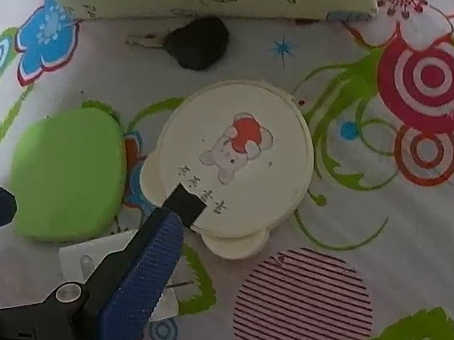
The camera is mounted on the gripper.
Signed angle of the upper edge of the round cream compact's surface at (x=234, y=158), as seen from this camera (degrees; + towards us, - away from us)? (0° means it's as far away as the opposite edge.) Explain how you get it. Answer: Normal (right, down, forward): (-0.31, -0.27, -0.91)
Result: -18
